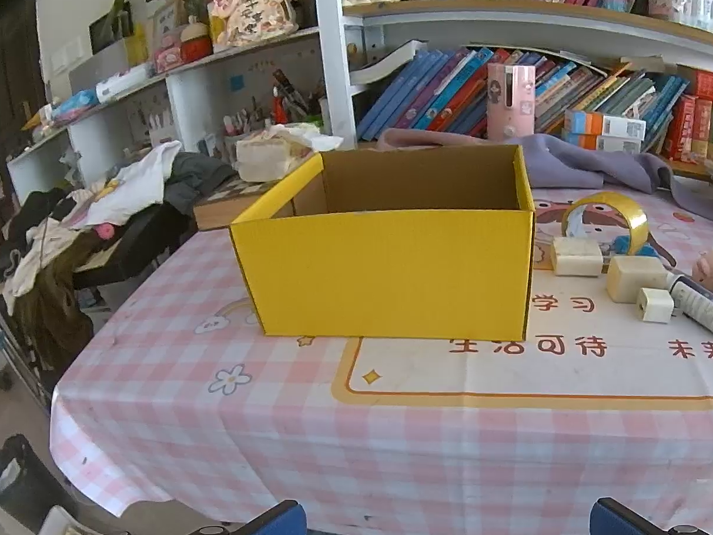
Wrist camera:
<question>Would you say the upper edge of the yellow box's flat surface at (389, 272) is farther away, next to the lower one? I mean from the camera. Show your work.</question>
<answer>Normal (right, down, forward): (-0.25, 0.50, -0.82)
Result: Nope.</answer>
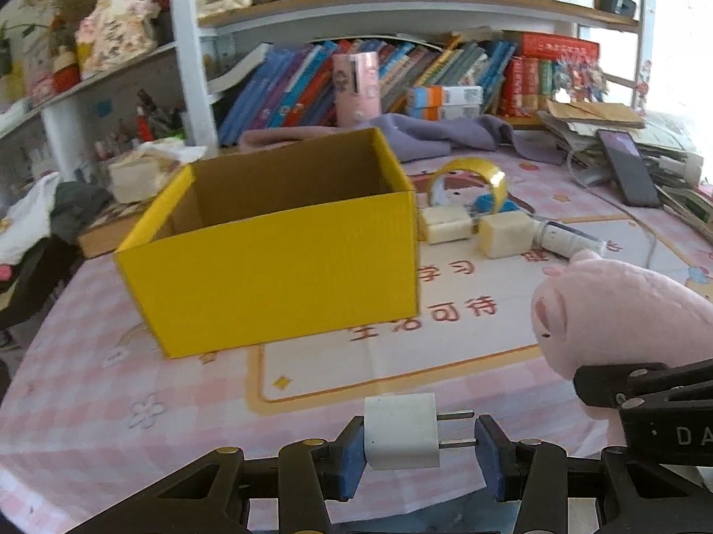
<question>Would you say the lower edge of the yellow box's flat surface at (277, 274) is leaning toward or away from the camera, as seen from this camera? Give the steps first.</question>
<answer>Normal (right, down, forward): (0.09, 0.55, -0.83)
Result: Away.</answer>
